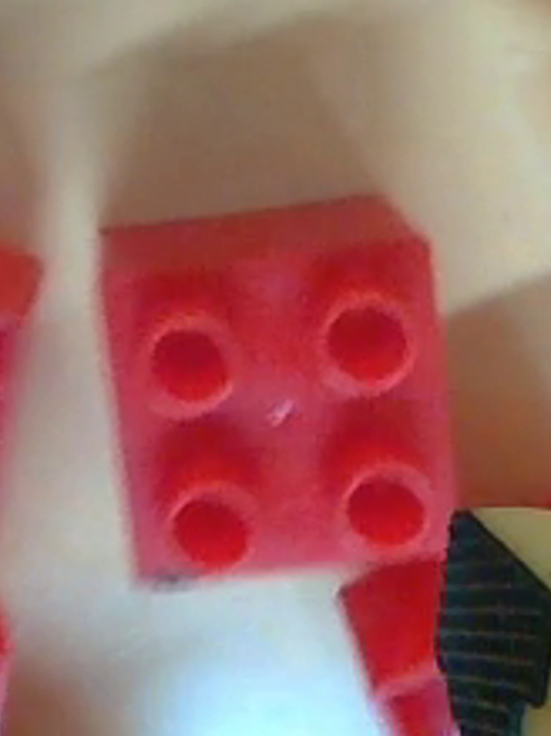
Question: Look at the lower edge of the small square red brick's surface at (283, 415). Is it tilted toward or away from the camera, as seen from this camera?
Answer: Away.

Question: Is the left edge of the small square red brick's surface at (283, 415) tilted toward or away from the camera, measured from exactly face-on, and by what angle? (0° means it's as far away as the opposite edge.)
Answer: Toward by 6 degrees.

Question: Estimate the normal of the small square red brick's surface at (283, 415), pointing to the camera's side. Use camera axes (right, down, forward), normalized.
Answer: x=0.09, y=0.27, z=-0.96

